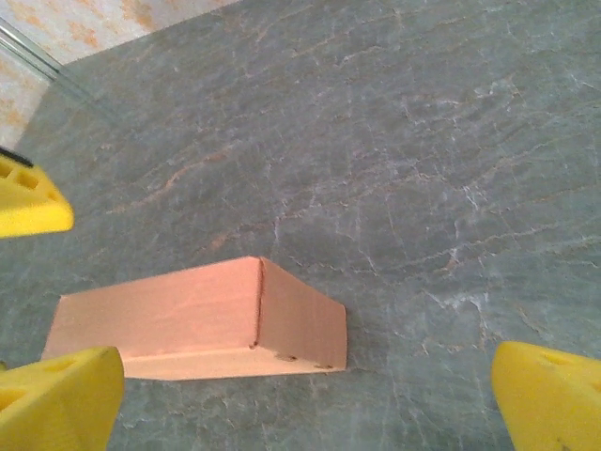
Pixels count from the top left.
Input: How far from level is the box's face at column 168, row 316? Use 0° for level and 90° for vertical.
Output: 0 degrees
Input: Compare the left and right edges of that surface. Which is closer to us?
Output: the right edge
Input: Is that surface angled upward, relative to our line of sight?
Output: yes
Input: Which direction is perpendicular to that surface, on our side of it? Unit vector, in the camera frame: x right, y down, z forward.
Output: x=-0.46, y=-0.39, z=-0.80
